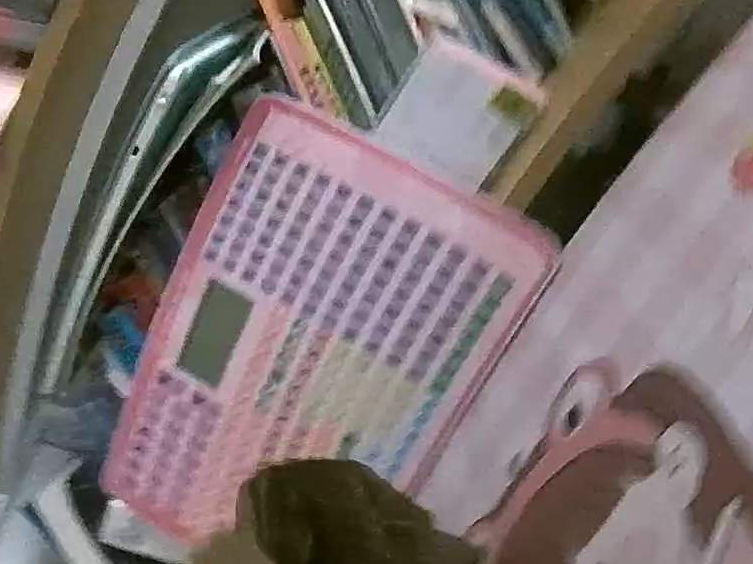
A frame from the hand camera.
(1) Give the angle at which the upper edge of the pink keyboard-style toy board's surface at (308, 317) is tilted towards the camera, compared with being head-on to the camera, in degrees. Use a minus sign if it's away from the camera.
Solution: 9
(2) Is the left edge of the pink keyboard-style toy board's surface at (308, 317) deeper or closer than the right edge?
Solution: Deeper.
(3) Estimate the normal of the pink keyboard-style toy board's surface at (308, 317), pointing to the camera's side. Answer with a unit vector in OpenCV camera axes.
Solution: x=-0.34, y=0.08, z=-0.94
